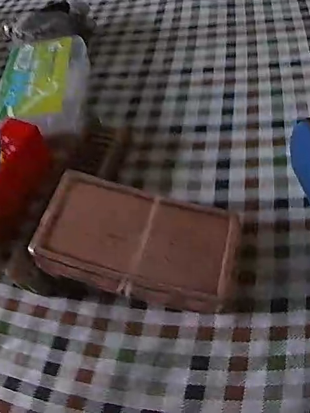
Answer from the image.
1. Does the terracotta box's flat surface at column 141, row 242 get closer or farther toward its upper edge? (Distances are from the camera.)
farther
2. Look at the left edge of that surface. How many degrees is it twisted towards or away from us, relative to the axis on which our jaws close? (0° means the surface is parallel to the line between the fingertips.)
2 degrees towards us
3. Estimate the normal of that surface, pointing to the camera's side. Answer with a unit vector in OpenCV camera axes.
[0.06, -0.48, -0.88]
